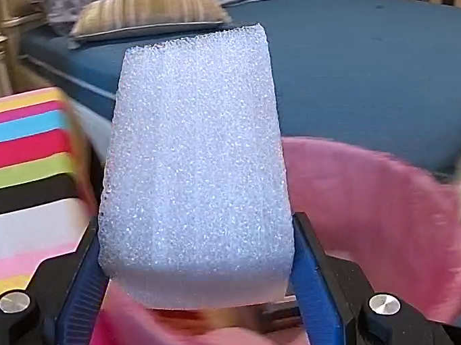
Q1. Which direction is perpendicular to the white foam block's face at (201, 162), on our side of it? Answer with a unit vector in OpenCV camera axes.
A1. [-0.13, -0.48, -0.87]

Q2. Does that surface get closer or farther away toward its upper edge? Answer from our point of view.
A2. Farther away.

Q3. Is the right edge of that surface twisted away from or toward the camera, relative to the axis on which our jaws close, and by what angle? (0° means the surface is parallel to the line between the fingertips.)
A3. 11° toward the camera.

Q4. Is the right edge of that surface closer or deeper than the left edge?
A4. Closer.

